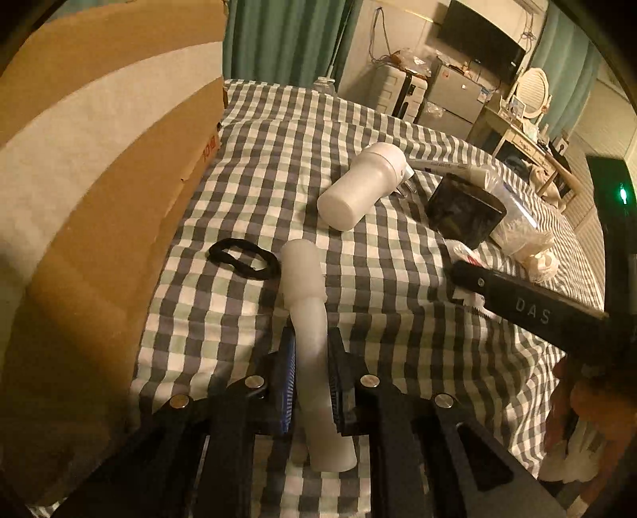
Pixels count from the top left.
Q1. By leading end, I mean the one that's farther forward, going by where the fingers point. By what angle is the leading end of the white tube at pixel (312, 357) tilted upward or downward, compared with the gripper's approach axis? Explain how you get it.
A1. Ends: upper (297, 239); lower (327, 473)
Axis, lower to upper (right, down, forward): x=-0.14, y=-0.89, z=0.44
Fingers: x=-0.05, y=-0.21, z=0.98
Result: Upward by 51 degrees

